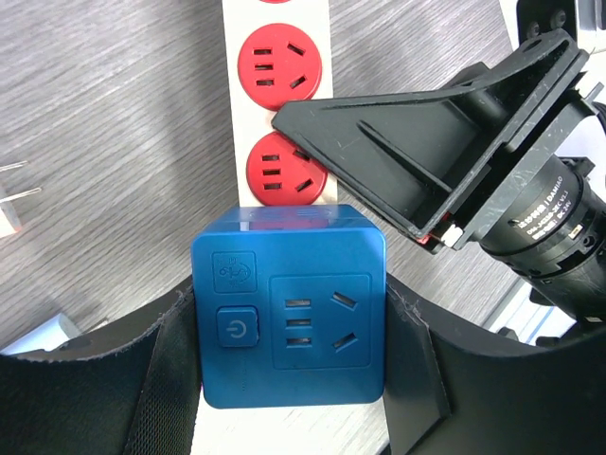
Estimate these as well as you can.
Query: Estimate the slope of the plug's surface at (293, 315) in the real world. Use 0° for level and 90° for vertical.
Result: 28 degrees.
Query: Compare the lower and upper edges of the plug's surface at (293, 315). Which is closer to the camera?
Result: Upper.
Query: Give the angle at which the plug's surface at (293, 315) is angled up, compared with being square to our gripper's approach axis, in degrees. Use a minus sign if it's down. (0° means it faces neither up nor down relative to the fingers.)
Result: 44
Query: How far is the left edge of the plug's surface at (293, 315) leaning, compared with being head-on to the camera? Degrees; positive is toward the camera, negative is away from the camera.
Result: 1
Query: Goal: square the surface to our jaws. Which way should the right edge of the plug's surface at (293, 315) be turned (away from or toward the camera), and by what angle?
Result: Turn it toward the camera by 1 degree.
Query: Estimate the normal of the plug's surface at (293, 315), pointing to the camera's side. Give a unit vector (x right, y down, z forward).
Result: x=0.03, y=0.11, z=-0.99
